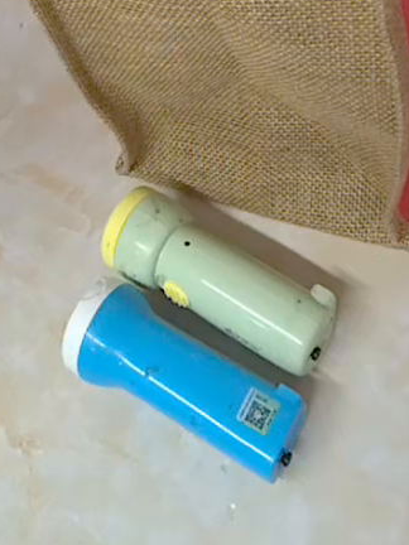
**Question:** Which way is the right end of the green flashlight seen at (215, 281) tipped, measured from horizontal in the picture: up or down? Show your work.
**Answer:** Ends: right (322, 349); left (111, 215)
Result: down

